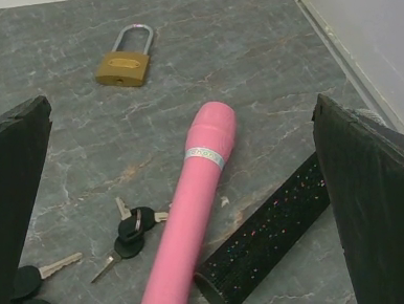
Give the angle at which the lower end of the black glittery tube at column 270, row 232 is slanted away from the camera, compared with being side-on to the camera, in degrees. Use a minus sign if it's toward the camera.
-27

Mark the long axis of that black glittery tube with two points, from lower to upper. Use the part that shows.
column 207, row 300 and column 330, row 167

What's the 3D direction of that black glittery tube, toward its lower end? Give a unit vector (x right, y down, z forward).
(-0.70, 0.57, -0.44)

